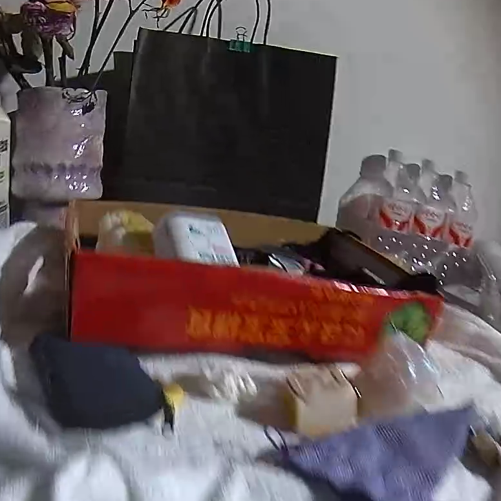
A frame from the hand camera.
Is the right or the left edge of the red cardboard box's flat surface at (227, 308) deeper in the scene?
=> right
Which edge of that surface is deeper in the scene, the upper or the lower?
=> lower
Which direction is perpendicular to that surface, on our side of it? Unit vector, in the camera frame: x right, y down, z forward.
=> [0.32, 0.29, -0.90]
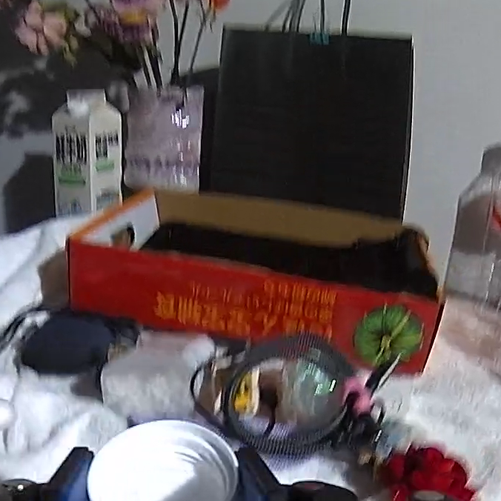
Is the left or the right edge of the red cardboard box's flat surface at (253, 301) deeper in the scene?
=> left
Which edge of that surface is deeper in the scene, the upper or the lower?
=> lower
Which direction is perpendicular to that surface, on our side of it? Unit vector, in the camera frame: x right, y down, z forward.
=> [-0.19, 0.28, -0.94]
